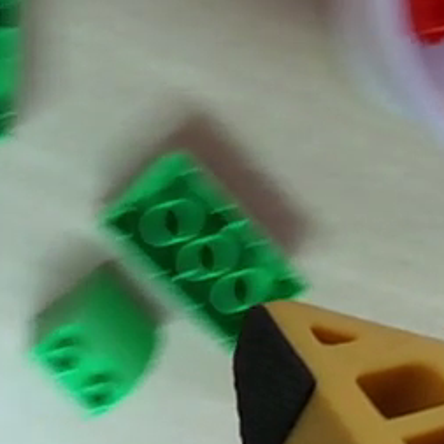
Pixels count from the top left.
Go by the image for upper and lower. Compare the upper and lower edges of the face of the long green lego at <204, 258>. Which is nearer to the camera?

upper

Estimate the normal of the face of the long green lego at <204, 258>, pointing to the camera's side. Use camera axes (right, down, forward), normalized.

(0.19, 0.20, -0.96)

